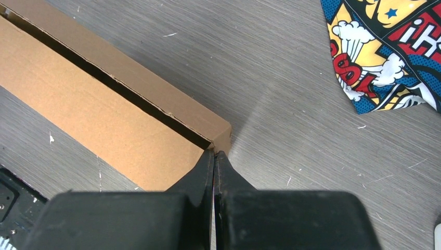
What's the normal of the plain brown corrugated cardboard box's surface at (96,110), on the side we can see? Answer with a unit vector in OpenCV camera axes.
[-0.13, 0.02, -0.99]
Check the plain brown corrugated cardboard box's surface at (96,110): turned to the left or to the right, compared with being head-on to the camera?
to the left
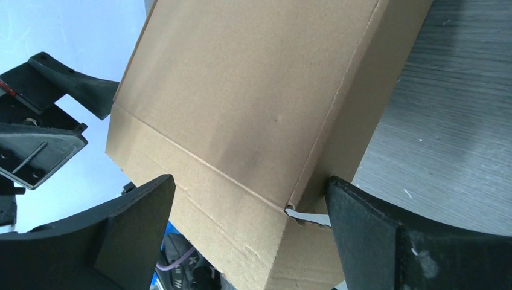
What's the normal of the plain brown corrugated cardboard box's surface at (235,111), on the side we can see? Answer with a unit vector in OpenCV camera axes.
[-0.62, -0.17, -0.77]
